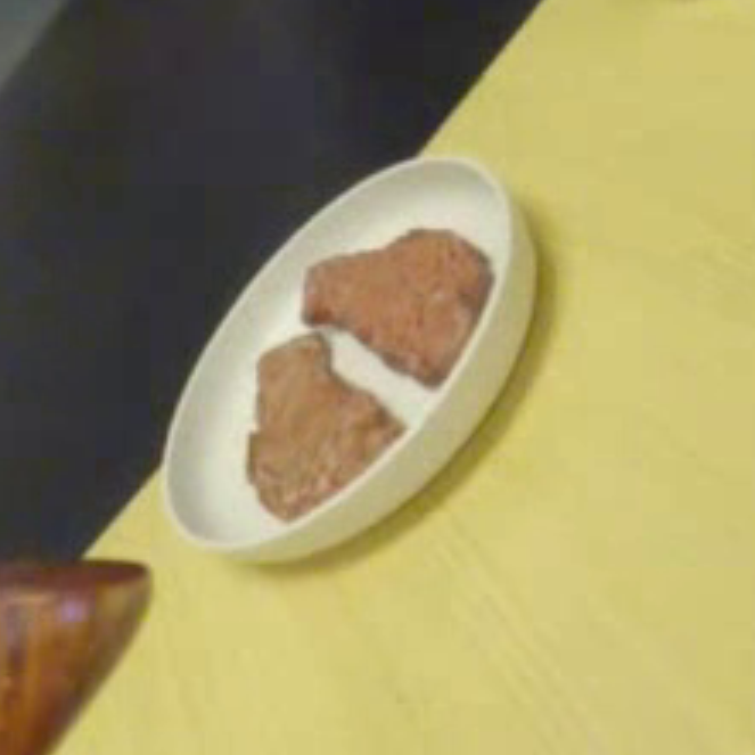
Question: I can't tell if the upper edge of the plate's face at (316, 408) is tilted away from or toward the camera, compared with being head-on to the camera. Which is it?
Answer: away

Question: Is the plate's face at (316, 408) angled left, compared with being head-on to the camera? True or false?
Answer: true

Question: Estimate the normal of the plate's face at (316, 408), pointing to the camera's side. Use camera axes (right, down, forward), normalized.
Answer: [-0.70, -0.50, -0.51]

